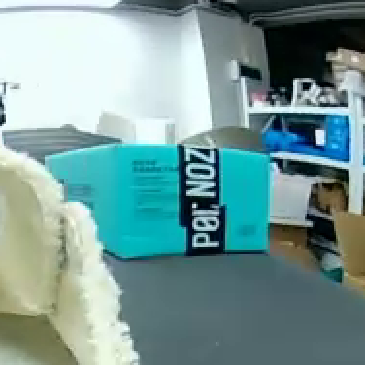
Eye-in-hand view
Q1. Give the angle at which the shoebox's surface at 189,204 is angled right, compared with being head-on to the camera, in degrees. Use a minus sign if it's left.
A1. 31

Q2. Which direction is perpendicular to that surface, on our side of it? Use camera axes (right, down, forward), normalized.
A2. x=0.51, y=0.05, z=-0.86

